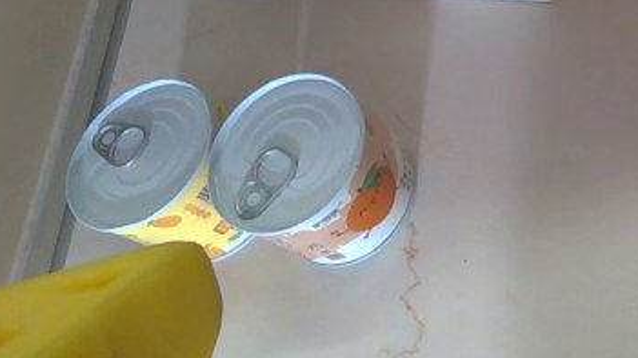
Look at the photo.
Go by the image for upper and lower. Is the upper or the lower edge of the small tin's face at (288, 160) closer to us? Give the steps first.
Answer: Normal (right, down, forward): [-0.48, -0.32, -0.82]
Result: Lower
